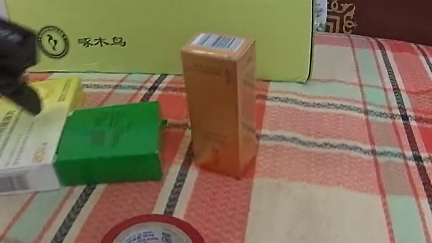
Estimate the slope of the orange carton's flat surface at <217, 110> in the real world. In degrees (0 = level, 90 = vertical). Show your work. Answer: Normal (right, down, forward): (-0.39, 0.57, -0.72)
Up: (-0.01, -0.84, -0.54)
Result: 85°
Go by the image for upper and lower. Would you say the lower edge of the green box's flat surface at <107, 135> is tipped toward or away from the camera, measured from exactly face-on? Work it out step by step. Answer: Normal (right, down, forward): (-0.01, -0.83, -0.55)
Result: toward
